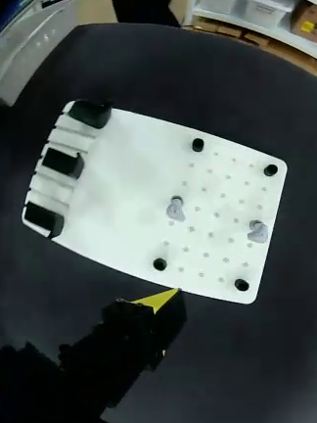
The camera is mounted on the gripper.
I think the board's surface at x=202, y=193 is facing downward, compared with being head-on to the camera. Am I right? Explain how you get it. Normal (right, down, forward): x=-0.17, y=-0.12, z=-0.98
Result: No
